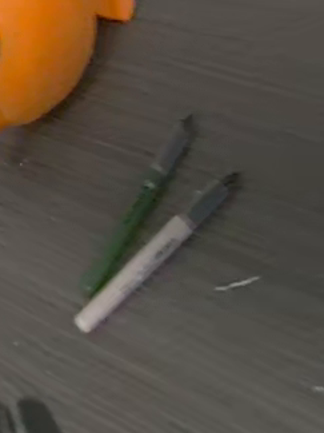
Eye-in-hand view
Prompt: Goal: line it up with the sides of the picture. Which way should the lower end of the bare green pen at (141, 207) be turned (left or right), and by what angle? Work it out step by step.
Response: Ends: lower (88, 299); upper (193, 117)
Result: turn it right by 30 degrees

